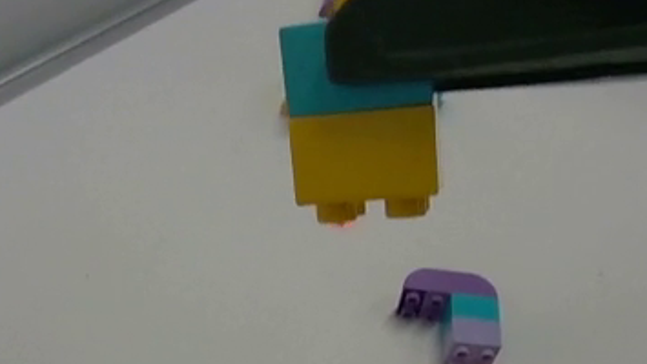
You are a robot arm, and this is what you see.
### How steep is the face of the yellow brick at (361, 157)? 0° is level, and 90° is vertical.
51 deg.

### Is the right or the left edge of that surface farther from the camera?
The left edge.

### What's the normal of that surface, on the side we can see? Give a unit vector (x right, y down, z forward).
[-0.25, 0.02, -0.97]

